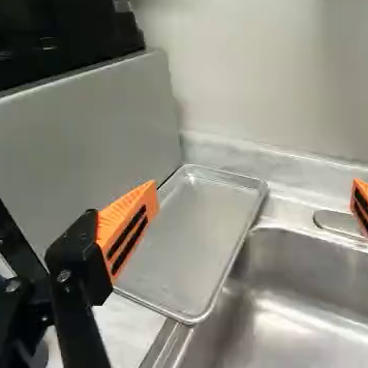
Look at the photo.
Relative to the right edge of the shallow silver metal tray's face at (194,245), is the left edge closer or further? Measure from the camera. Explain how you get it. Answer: Normal (right, down, forward): x=-0.16, y=-0.76, z=-0.64
Result: Further
